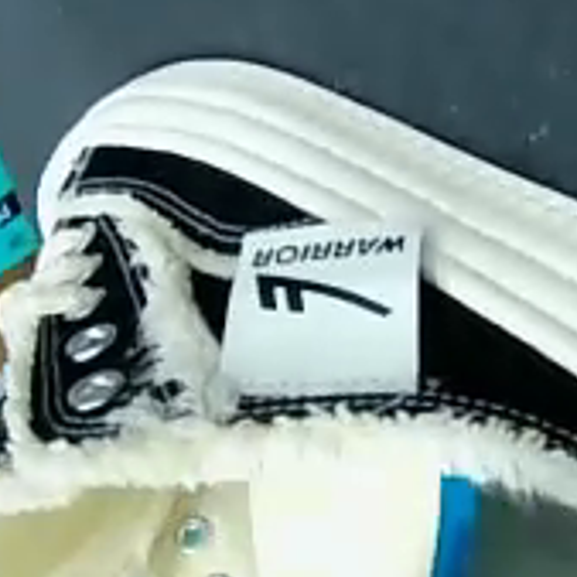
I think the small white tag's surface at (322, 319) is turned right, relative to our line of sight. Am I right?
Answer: No
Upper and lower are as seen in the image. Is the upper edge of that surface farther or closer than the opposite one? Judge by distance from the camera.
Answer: Farther
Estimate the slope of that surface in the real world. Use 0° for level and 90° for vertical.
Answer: 70°
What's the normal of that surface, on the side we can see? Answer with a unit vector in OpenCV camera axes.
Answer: x=-0.34, y=-0.48, z=-0.81
